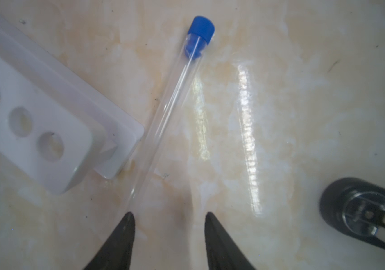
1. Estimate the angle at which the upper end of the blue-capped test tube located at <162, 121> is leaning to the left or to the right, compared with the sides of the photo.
right by 22 deg
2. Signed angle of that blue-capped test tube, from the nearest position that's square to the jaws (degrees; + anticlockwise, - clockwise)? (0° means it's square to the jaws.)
-25
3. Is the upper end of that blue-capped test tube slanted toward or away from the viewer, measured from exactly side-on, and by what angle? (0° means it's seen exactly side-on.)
toward by 5 deg
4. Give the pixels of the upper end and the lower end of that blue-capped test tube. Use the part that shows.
<205, 17> and <123, 217>
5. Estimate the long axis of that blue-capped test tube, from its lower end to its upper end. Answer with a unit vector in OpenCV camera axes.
x=0.42, y=-0.91, z=-0.06
